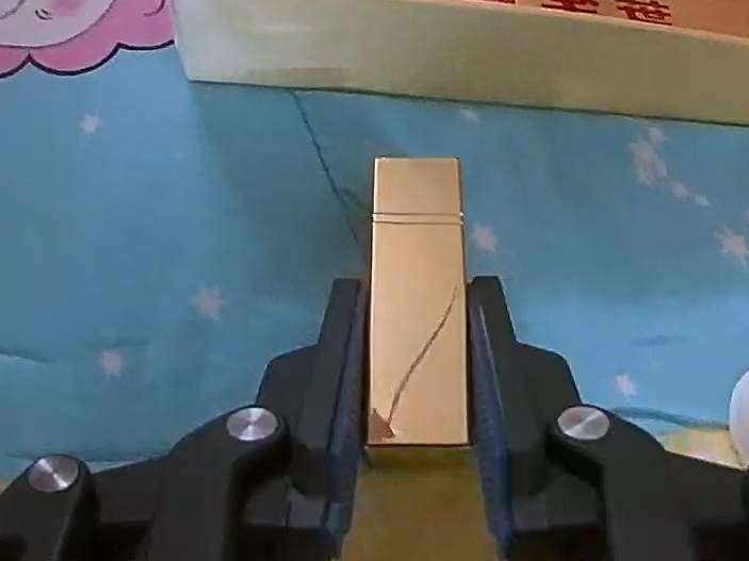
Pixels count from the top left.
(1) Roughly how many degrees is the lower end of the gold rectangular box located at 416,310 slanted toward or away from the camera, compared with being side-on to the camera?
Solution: Toward the camera by 24°.
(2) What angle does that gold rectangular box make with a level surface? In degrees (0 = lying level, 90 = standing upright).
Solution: 2°.
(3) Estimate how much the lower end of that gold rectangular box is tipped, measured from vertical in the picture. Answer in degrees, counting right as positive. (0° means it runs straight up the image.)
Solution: -1
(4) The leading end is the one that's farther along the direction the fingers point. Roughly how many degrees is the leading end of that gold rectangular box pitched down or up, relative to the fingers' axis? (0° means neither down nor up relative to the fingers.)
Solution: Up by 36°.
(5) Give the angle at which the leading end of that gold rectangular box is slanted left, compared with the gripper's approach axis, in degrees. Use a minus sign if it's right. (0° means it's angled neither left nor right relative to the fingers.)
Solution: -1
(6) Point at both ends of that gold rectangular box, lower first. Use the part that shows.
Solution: 414,461 and 418,158
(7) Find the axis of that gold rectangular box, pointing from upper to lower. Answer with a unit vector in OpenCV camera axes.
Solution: (-0.05, 0.90, -0.43)
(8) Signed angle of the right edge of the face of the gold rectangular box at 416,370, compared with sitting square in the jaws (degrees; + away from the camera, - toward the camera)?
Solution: -1
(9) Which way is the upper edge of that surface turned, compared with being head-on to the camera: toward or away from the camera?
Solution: Away from the camera.
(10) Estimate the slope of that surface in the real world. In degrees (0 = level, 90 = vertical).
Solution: 8°.
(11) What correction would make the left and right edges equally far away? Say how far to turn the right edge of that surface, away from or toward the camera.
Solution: 0°.
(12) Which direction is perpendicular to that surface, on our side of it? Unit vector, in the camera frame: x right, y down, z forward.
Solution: (-0.06, -0.47, -0.88)
